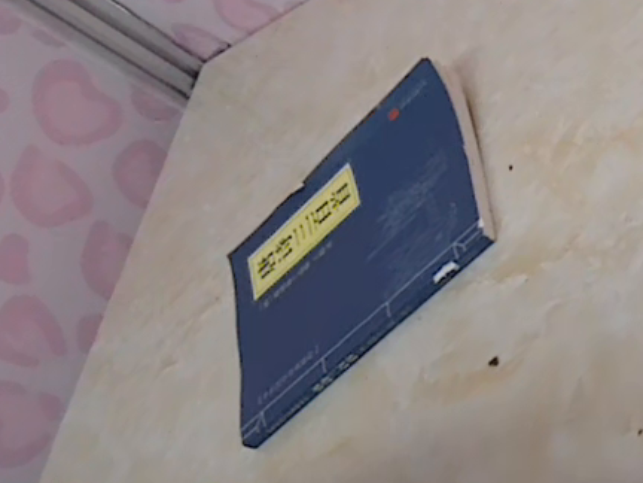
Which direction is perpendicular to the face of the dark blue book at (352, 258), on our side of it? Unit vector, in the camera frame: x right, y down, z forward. x=-0.78, y=-0.37, z=-0.51
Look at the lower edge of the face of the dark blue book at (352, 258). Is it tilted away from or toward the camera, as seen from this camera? toward
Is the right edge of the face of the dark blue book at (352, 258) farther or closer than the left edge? closer
